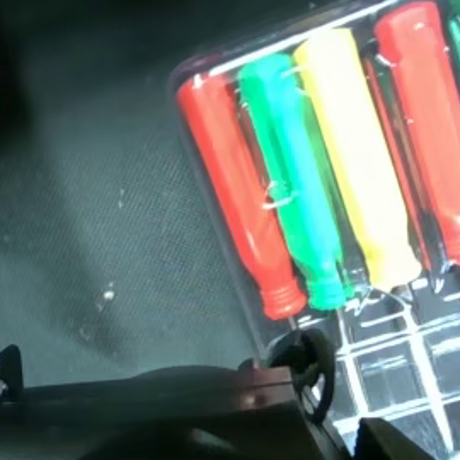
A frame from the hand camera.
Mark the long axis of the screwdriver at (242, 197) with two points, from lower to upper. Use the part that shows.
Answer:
(289, 317) and (194, 76)
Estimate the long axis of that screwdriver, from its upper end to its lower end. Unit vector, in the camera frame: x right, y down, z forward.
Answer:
[0.37, 0.92, 0.14]
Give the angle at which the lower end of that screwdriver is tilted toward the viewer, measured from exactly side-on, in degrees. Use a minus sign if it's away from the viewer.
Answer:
-6
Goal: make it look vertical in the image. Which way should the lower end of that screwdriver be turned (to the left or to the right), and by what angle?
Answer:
Turn it 22° to the left.
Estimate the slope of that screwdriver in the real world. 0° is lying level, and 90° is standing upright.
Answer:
0°.
